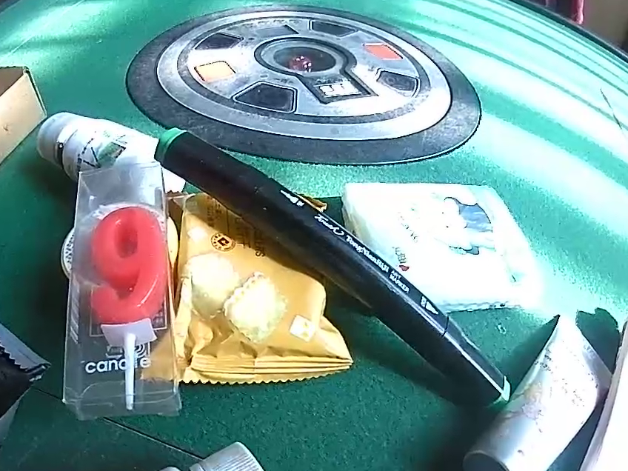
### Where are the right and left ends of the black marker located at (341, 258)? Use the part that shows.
(503, 403) and (158, 141)

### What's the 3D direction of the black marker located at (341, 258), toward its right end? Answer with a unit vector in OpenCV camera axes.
(0.81, 0.58, 0.01)

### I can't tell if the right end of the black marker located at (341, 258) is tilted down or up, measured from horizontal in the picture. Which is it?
Down.

